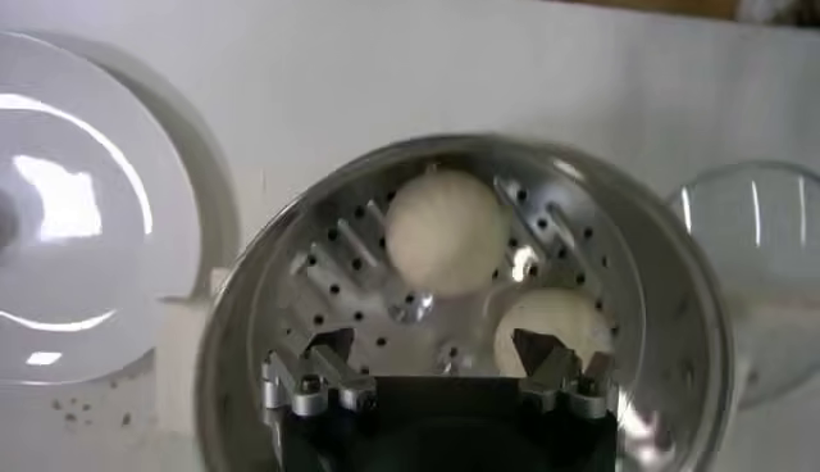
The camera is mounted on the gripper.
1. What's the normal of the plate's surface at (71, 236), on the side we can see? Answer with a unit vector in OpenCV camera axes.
x=0.03, y=0.20, z=-0.98
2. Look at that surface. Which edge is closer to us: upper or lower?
the upper edge
